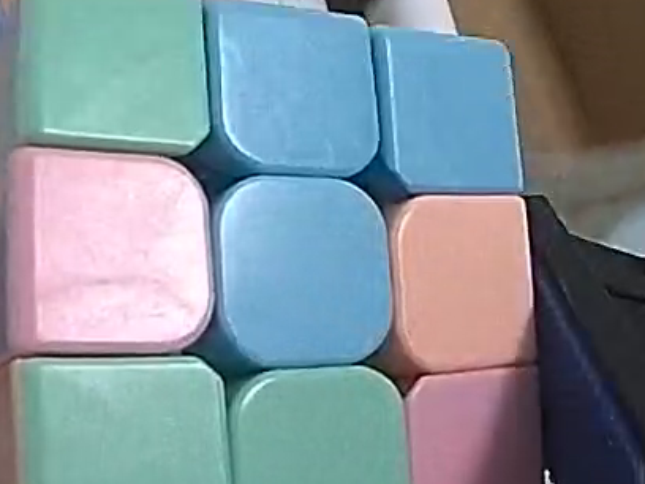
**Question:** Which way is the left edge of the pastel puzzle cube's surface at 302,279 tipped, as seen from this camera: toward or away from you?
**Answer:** Toward

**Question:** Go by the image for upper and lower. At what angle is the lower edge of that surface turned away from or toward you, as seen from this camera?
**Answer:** 5 deg toward

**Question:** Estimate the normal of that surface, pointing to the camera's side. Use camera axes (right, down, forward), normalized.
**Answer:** [0.46, -0.12, -0.88]

